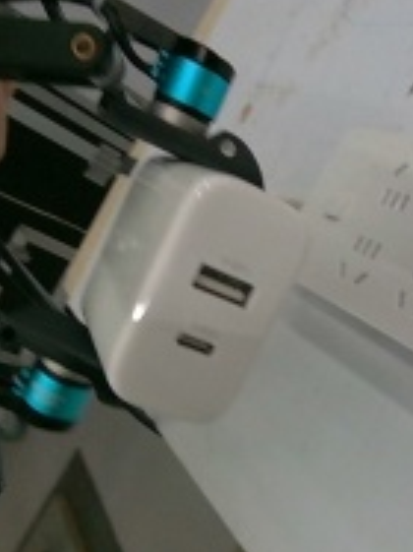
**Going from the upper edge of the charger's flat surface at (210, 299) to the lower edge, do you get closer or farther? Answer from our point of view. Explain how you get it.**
Normal (right, down, forward): [0.24, 0.26, -0.93]
Result: farther

